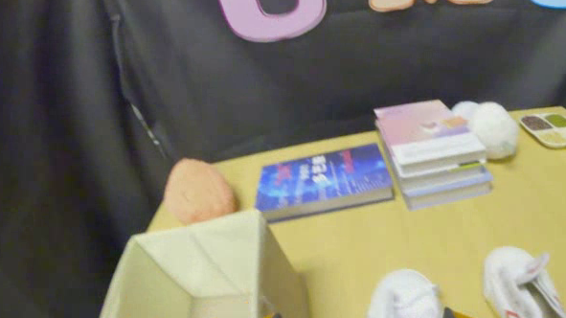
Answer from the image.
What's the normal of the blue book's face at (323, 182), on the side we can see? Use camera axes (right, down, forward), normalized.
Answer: (-0.29, -0.81, -0.50)
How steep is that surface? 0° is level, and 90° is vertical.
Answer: 2 deg
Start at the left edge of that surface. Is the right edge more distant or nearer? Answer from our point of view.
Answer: nearer
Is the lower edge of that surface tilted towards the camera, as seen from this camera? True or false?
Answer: true
